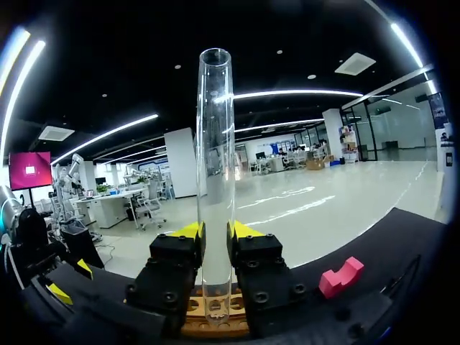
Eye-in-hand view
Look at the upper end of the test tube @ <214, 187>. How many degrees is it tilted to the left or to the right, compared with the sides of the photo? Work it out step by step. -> Ends: upper <215, 48>; lower <217, 323>
Result: 0°.
